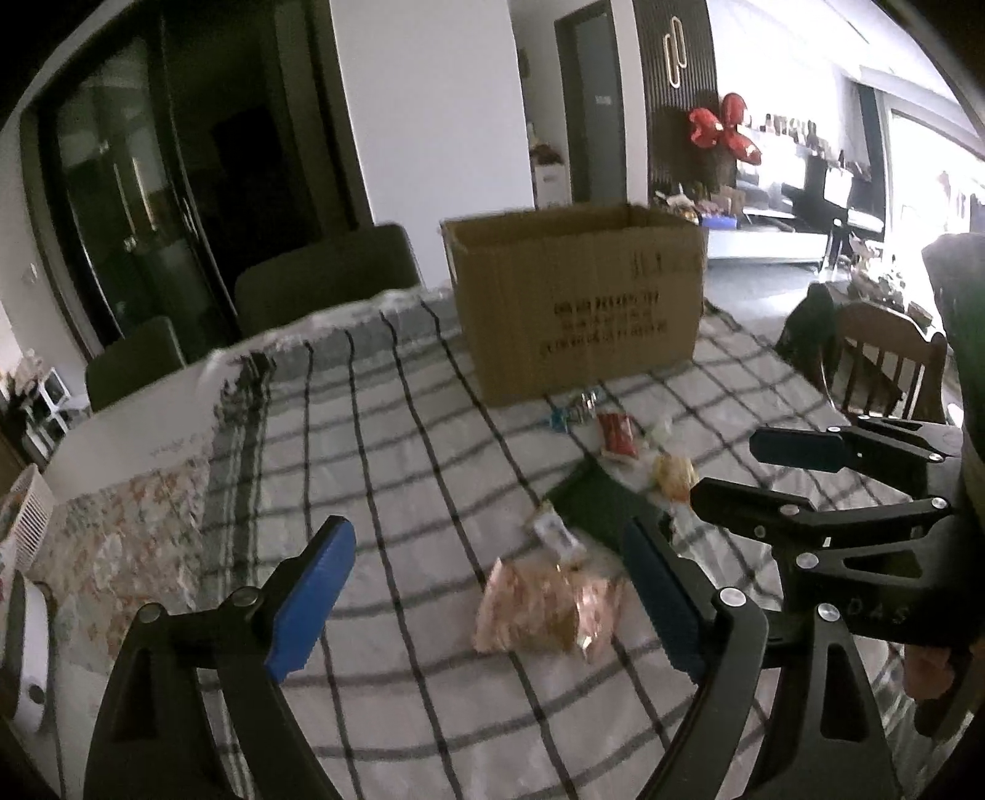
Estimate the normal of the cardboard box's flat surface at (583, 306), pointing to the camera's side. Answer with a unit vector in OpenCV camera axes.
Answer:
(0.21, 0.60, -0.77)
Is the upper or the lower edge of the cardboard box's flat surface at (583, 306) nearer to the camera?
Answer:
the upper edge
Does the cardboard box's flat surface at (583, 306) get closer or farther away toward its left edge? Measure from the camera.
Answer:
closer
